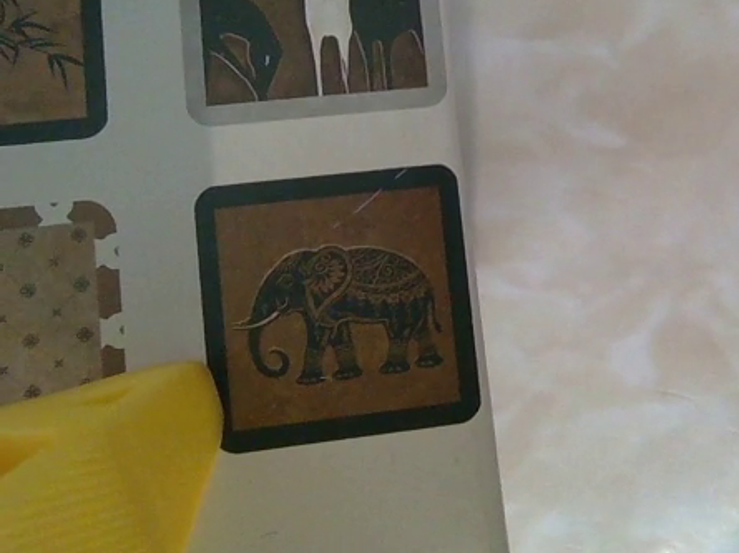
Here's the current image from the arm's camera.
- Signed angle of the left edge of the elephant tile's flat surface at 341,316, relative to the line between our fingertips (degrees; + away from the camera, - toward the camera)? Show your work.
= Normal (right, down, forward): (-0.09, 0.05, -0.99)
Line between the fingertips: (0.97, 0.02, -0.23)
Result: -8
